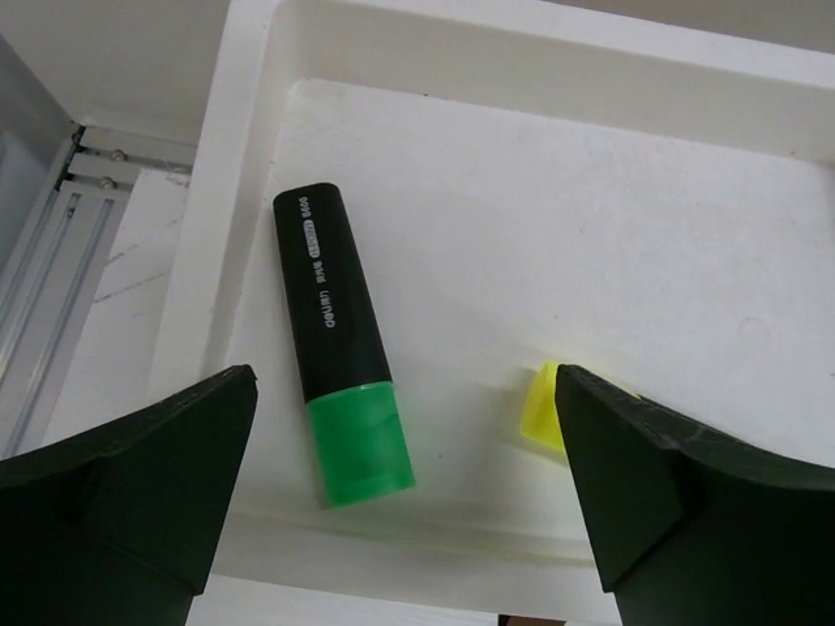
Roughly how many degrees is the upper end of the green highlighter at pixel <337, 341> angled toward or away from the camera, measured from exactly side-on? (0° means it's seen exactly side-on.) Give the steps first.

Ends: upper <304, 186>; lower <371, 497>
Axis, lower to upper (right, down, forward): [-0.24, -0.92, 0.30]
Result: away from the camera by 18°

